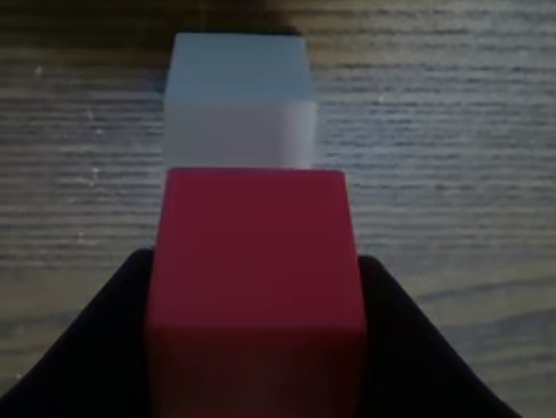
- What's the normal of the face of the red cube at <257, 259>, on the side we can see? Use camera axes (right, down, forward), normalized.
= x=0.08, y=-0.62, z=-0.78
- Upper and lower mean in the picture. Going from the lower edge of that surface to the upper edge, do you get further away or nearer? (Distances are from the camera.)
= Further away.
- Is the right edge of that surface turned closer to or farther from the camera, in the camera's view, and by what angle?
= Farther from the camera by 4 deg.
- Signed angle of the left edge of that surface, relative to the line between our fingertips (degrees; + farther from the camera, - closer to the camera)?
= -4
